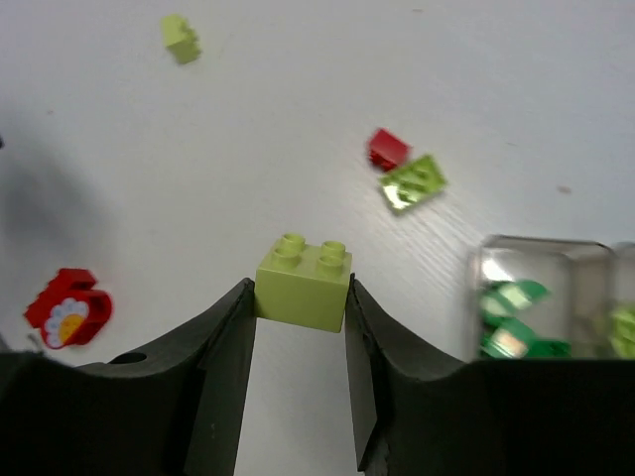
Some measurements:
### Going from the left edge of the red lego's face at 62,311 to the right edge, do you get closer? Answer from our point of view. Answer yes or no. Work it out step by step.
Normal (right, down, forward): x=-0.21, y=-0.12, z=-0.97
Result: yes

